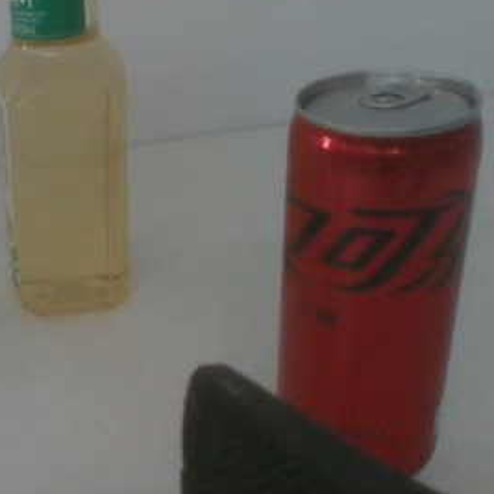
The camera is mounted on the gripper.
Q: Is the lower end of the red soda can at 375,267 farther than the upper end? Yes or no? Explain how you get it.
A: Ends: lower 354,461; upper 396,72
Axis, upper to lower (right, down, forward): (-0.02, 0.85, 0.53)
Result: Yes.
